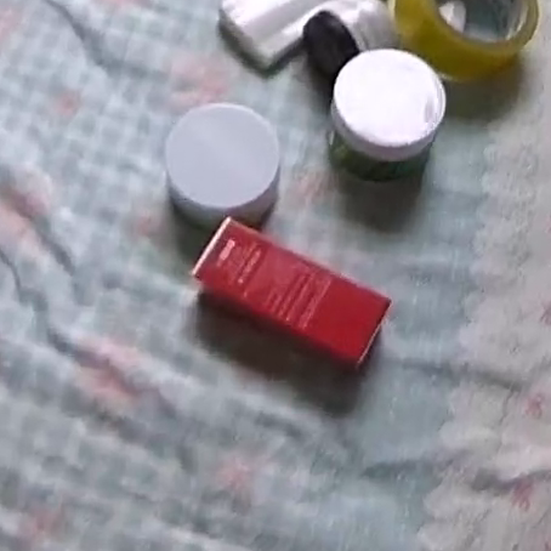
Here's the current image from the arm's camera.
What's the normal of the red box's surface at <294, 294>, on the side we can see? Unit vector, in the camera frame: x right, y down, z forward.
[0.00, -0.30, -0.95]
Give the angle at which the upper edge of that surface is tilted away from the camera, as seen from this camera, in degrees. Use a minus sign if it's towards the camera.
16
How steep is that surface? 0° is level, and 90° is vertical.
1°.
